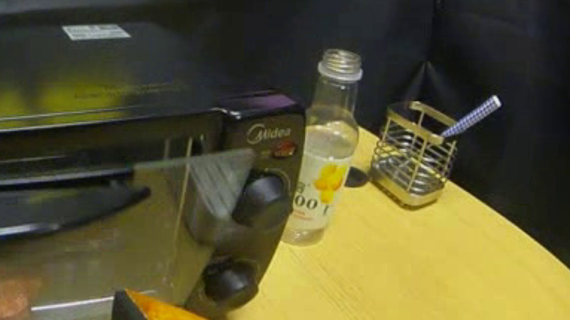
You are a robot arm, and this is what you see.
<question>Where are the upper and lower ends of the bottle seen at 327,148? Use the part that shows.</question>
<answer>340,50 and 302,245</answer>
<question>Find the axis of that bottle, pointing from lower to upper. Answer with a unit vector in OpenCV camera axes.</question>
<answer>x=0.15, y=-0.94, z=-0.30</answer>
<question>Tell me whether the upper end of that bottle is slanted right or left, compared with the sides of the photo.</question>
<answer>right</answer>
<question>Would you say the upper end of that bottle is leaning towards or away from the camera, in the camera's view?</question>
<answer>towards</answer>
